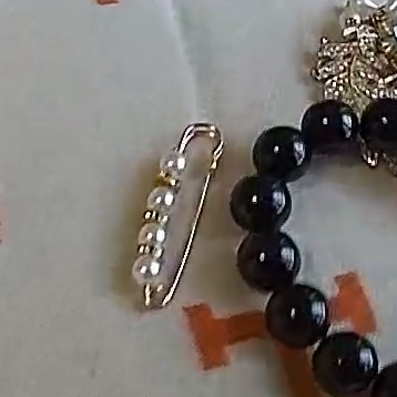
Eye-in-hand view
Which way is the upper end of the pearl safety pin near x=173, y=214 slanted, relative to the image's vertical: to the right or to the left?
Right.
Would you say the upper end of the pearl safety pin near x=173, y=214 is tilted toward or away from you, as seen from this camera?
Away.
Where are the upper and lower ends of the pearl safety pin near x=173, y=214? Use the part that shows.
x=204, y=121 and x=144, y=308
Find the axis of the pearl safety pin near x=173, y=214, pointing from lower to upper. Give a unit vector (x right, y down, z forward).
(0.26, -0.83, 0.49)
